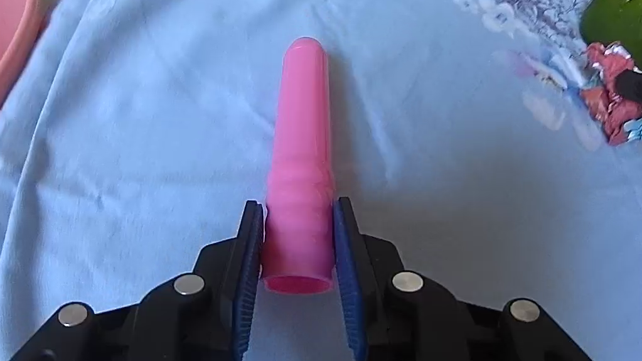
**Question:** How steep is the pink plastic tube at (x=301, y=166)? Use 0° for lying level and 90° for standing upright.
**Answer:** 5 degrees

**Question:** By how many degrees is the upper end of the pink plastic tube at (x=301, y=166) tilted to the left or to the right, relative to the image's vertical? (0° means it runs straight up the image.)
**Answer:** Right by 3 degrees

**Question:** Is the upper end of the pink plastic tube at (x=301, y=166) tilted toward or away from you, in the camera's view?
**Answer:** Away

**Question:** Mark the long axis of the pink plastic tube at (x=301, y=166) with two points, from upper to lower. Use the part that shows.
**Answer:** (x=307, y=37) and (x=295, y=294)

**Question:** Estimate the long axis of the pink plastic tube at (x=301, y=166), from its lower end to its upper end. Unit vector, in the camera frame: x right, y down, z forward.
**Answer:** [0.01, -0.83, 0.56]

